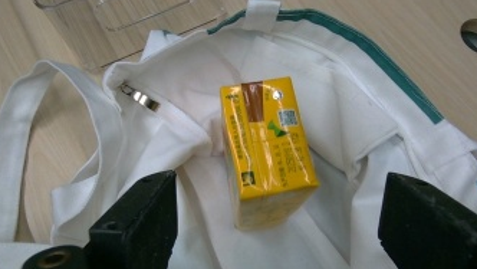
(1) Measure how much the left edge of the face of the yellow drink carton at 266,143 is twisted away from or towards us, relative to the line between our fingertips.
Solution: towards by 2 degrees
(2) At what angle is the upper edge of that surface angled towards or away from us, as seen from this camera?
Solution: away by 23 degrees
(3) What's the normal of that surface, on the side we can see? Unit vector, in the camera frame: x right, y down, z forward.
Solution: (0.01, -0.41, -0.91)
